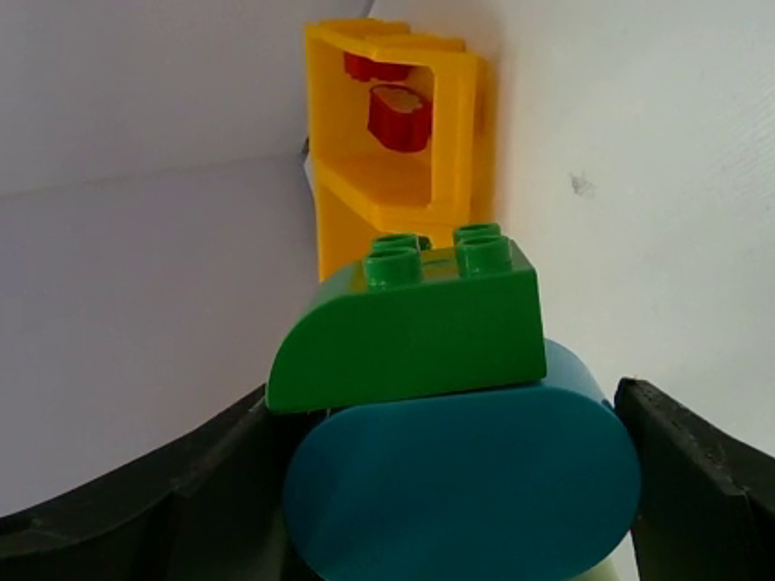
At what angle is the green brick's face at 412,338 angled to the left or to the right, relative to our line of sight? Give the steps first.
Normal (right, down, forward): [-0.07, 0.20, -0.98]
Result: left by 2°
